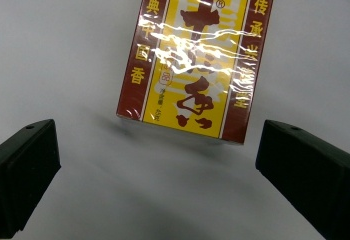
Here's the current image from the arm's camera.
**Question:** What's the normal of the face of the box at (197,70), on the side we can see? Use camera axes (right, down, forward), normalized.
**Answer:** [0.18, -0.02, -0.98]

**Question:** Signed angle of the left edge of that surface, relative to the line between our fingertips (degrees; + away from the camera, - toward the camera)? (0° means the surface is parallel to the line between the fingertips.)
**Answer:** 0

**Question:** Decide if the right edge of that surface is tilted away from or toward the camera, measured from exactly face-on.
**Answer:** Away.

